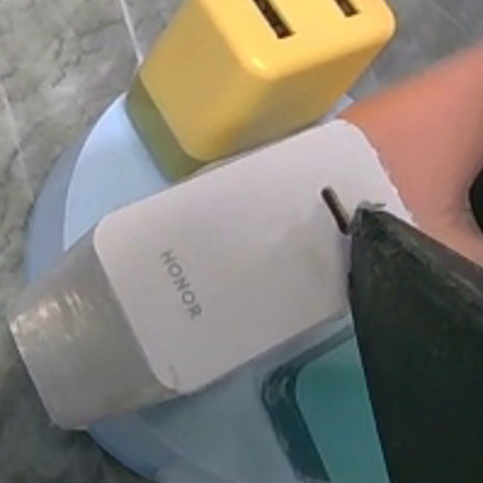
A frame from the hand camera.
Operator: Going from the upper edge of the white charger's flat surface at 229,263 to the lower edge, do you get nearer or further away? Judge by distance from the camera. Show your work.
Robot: Normal (right, down, forward): x=0.45, y=-0.28, z=-0.85
Result: nearer
